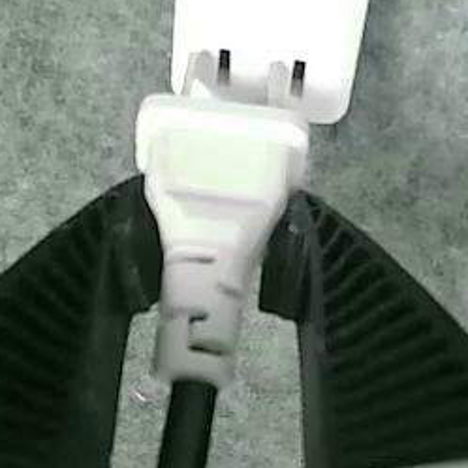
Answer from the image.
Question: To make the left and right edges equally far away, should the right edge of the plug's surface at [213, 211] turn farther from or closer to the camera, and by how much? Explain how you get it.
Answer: Normal (right, down, forward): x=-0.02, y=-0.04, z=-1.00
Result: Turn it farther from the camera by 3°.

